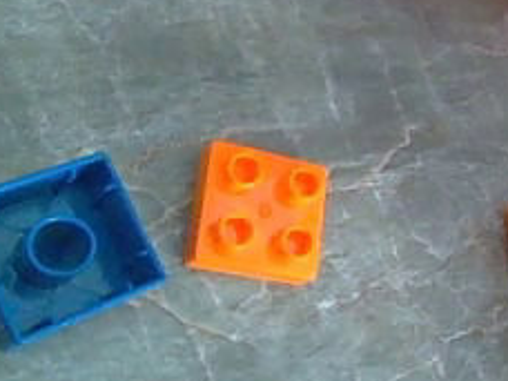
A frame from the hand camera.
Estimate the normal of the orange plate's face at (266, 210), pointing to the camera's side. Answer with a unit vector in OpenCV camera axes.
(0.29, -0.21, -0.93)

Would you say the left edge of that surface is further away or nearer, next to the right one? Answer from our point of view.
Nearer.

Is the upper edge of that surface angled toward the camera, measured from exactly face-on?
Nope.

